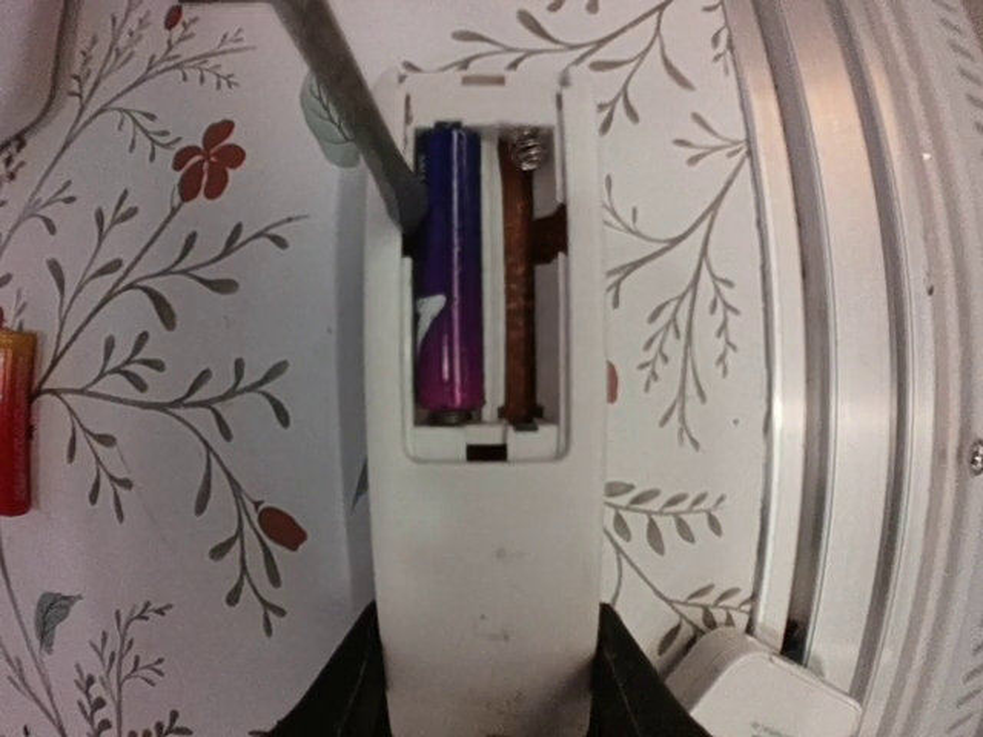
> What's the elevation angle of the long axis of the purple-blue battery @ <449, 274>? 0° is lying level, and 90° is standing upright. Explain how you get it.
Ends: upper <452, 126>; lower <447, 423>
Axis, lower to upper (right, down, forward): x=0.01, y=-1.00, z=-0.04
Up: x=0.07, y=-0.02, z=-1.00
Result: 4 degrees
